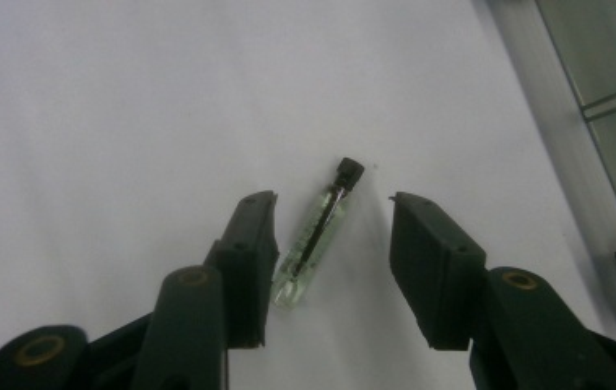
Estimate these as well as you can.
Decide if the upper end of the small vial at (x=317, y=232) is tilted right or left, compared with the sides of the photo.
right
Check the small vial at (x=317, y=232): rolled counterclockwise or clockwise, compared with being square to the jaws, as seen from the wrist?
clockwise
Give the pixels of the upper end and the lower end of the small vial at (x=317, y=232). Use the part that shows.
(x=354, y=161) and (x=278, y=306)
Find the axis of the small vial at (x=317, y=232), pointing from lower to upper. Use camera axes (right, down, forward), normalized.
[0.46, -0.89, 0.02]
